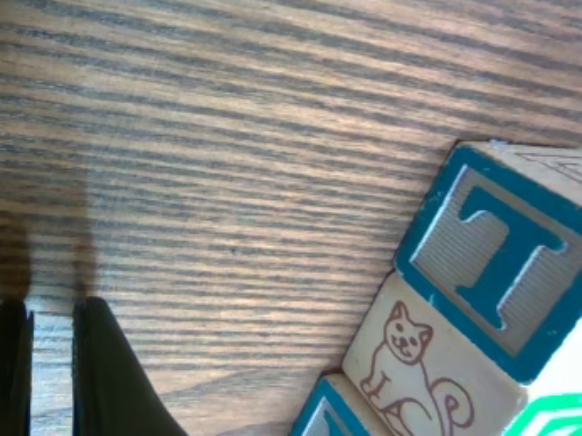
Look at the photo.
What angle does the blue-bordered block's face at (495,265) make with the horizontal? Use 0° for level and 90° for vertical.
89°.
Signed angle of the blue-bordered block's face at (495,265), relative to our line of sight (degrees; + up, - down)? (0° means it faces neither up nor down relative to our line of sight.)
0
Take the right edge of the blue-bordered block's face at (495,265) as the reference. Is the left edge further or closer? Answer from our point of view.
Further.
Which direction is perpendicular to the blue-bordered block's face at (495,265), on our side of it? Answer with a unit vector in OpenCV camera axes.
(-0.79, -0.05, -0.62)
